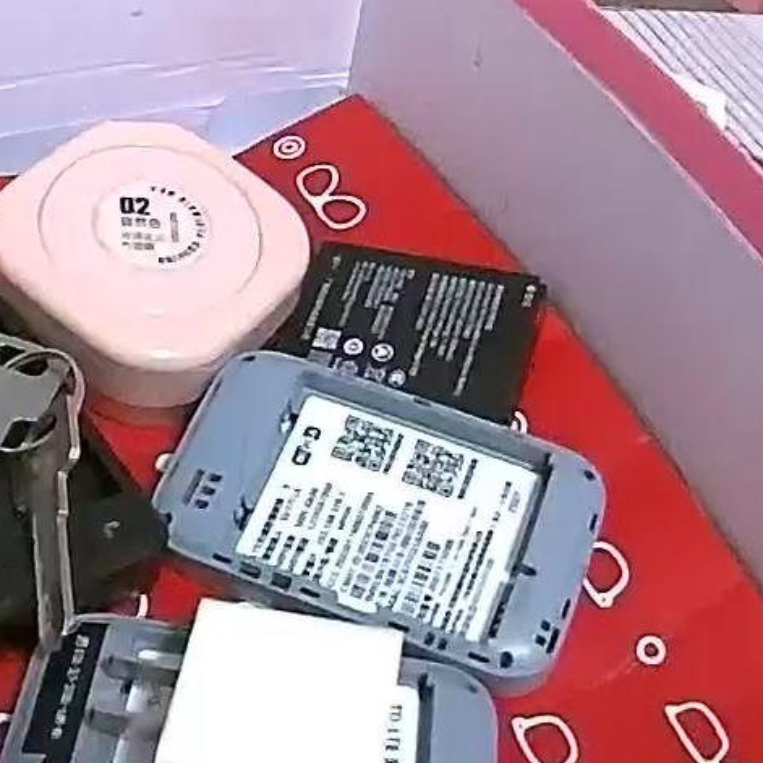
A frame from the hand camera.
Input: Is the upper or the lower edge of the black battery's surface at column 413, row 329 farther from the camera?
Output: the upper edge
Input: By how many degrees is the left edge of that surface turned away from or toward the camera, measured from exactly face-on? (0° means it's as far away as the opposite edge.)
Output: 1 degree away from the camera
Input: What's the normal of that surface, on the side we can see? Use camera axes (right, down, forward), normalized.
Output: [-0.03, -0.63, -0.78]
